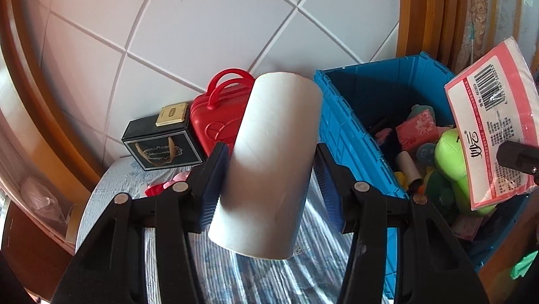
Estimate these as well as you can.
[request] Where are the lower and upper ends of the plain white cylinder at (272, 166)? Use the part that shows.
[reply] (250, 256) and (292, 73)
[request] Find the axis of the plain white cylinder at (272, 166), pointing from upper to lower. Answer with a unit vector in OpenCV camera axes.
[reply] (-0.22, 0.95, -0.24)
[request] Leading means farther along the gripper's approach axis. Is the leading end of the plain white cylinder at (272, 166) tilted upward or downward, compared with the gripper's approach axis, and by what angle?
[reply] 44° up
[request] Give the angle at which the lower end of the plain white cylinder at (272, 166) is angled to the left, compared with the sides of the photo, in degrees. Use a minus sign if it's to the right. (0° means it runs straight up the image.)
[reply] 13
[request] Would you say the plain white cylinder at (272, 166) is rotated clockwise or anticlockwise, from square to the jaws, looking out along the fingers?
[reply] Clockwise
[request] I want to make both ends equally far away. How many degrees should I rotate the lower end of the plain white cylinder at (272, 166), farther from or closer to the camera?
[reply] Turn it 13° farther from the camera
